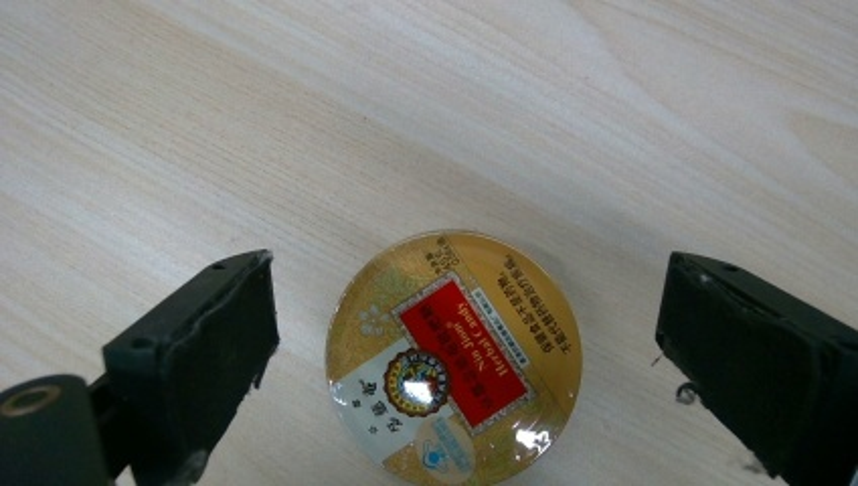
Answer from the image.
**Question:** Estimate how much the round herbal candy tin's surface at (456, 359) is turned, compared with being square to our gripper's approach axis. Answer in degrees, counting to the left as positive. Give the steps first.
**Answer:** Normal (right, down, forward): [-0.03, -0.06, -1.00]
Fingers: [-0.01, -0.30, 0.96]
Result: 2

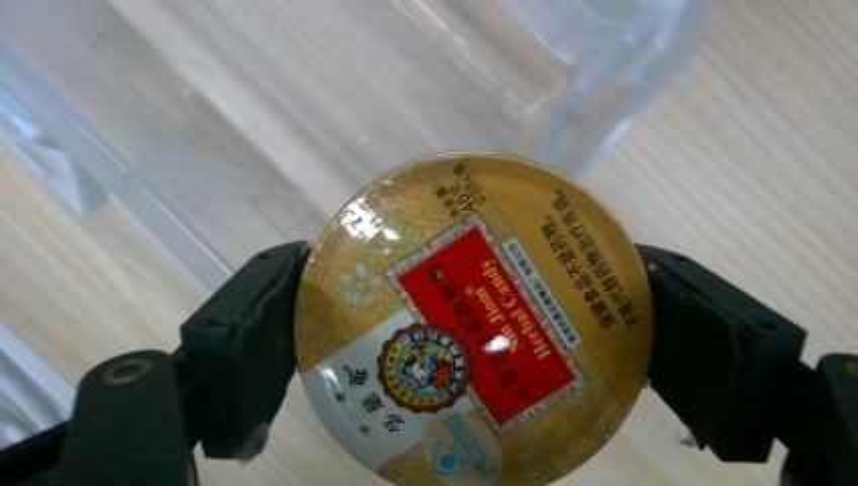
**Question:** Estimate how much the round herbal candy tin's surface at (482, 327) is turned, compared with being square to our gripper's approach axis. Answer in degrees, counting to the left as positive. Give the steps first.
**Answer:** Normal (right, down, forward): [0.01, 0.09, -1.00]
Fingers: [-0.01, -0.30, 0.96]
Result: 0

